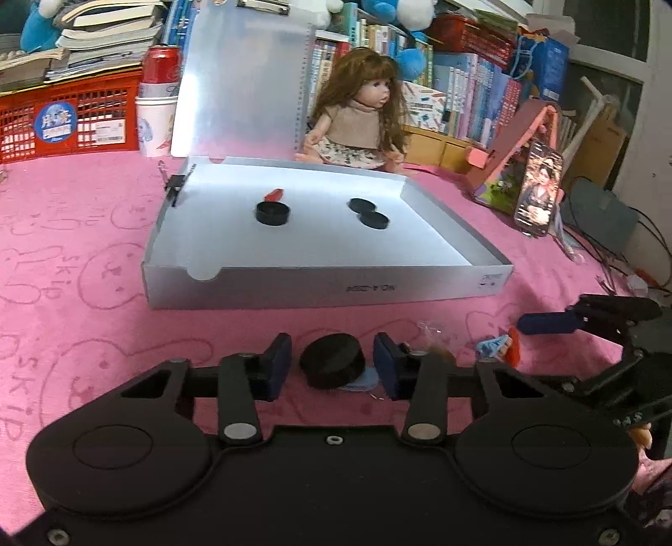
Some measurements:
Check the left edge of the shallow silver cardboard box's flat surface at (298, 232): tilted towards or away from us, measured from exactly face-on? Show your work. Normal (right, down, forward): [0.22, -0.79, -0.57]
Result: towards
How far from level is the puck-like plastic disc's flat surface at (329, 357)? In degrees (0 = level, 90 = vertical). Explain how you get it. Normal (right, down, forward): [-0.22, -0.74, -0.63]
Up: [0.21, -0.81, -0.55]
Result: 25°
